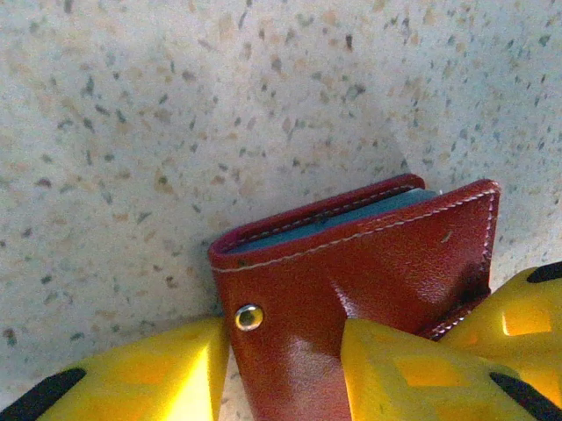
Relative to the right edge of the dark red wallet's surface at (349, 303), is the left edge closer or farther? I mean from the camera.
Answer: Closer.
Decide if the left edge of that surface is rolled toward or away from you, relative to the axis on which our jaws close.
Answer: Toward me.
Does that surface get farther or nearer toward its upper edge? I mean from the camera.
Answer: Nearer.
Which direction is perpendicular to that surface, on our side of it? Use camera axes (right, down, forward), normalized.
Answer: x=0.32, y=0.31, z=-0.89
